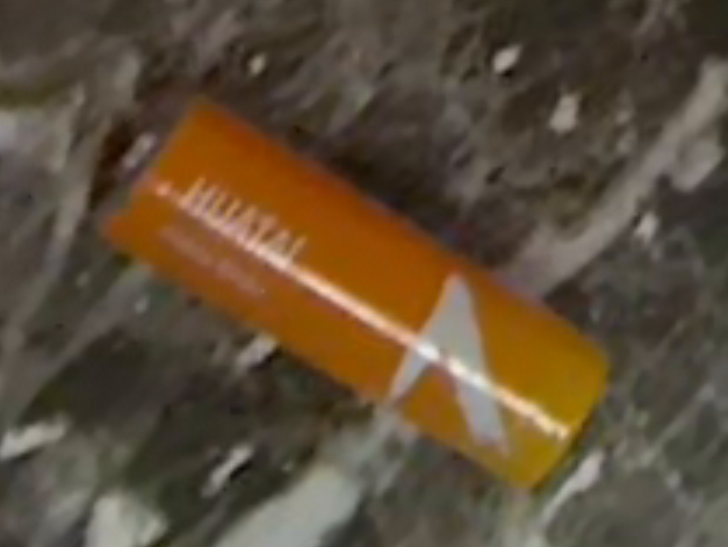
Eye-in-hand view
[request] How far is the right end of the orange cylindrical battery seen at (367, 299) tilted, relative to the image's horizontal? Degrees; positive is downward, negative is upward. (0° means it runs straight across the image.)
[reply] 32
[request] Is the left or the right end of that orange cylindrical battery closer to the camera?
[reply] left
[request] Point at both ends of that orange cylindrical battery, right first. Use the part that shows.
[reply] (582, 433) and (148, 161)
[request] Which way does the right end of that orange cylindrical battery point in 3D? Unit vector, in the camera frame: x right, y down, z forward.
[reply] x=0.81, y=0.54, z=0.24
